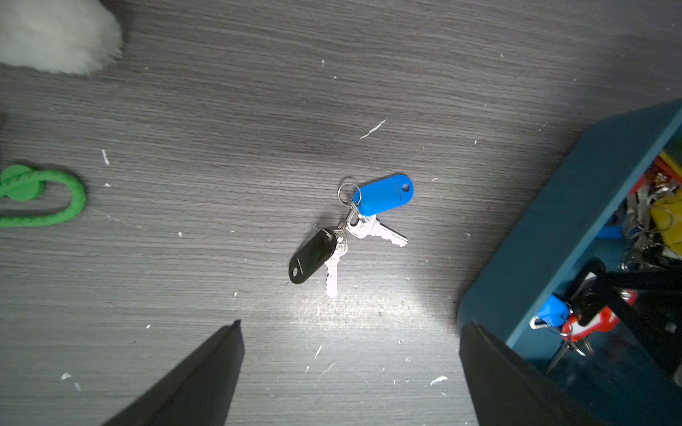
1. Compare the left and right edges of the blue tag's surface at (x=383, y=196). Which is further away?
Right.
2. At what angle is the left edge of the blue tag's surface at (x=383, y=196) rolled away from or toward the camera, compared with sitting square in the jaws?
Toward by 6 degrees.
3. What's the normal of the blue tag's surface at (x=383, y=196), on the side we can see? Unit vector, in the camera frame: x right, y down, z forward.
x=0.09, y=0.04, z=-0.99
